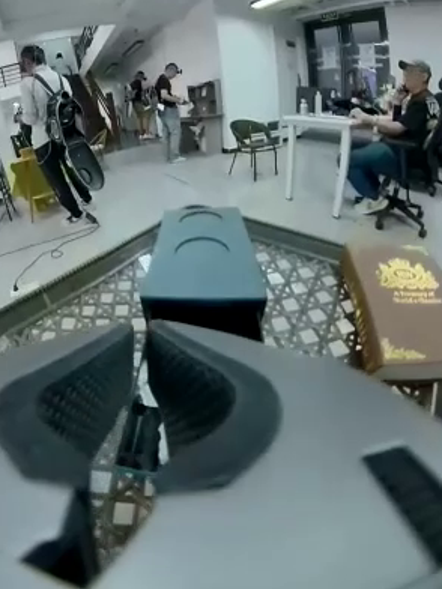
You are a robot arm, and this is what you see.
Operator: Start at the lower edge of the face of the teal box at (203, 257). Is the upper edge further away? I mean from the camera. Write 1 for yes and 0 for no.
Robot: 1
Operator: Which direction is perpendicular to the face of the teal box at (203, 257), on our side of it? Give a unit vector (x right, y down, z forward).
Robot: (0.05, -0.68, -0.73)
